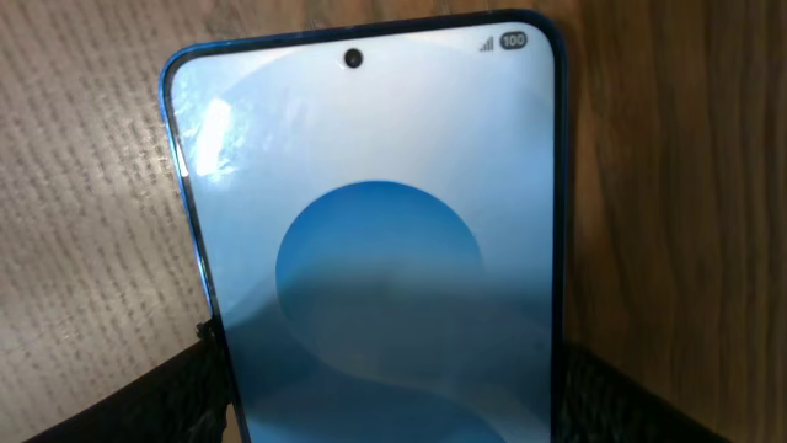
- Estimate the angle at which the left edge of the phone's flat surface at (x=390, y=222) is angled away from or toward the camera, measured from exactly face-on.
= Away by 3°.
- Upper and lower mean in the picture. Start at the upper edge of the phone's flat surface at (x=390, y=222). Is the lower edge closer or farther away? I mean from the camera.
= Farther away.
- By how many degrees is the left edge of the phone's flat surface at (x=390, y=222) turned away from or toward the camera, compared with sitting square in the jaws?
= Away by 2°.
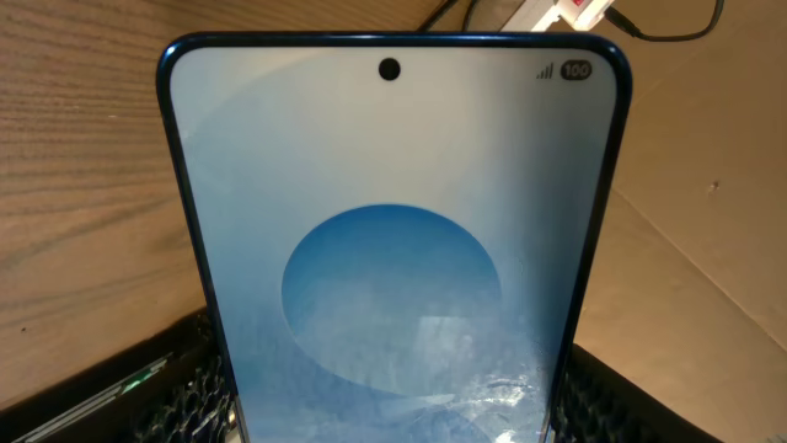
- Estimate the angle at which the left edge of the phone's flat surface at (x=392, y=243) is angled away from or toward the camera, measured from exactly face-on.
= Away by 2°.
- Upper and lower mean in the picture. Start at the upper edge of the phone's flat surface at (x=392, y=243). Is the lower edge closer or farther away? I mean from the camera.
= Farther away.
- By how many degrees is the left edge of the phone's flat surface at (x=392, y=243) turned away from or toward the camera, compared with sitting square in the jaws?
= Away by 1°.
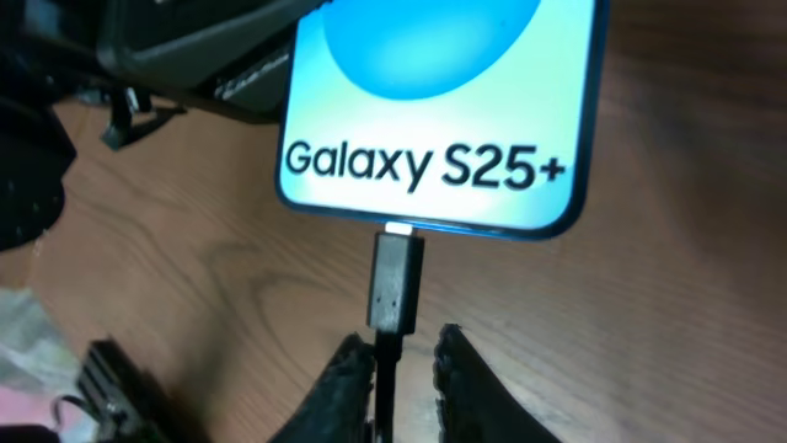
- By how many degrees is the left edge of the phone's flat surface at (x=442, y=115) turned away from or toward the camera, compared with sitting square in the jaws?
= Away by 26°.
